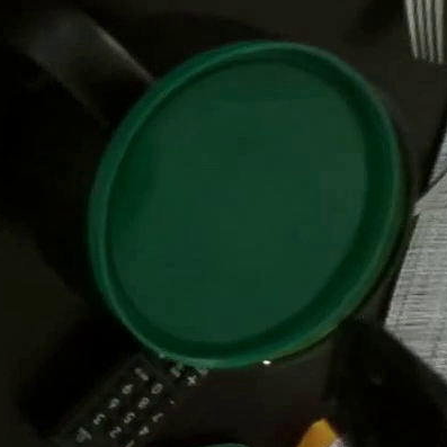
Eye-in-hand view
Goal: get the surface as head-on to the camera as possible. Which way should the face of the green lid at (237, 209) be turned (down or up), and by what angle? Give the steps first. Normal (right, down, forward): x=0.52, y=0.35, z=-0.78
Result: turn it up by 23°
